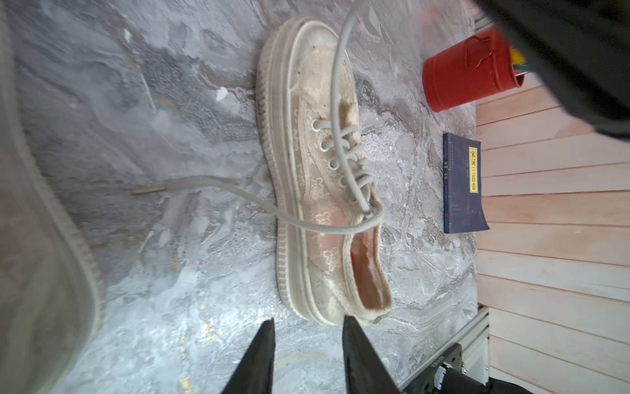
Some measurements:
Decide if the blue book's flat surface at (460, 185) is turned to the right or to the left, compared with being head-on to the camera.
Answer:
right
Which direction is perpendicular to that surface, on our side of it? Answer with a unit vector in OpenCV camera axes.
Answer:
x=0.50, y=-0.04, z=-0.86
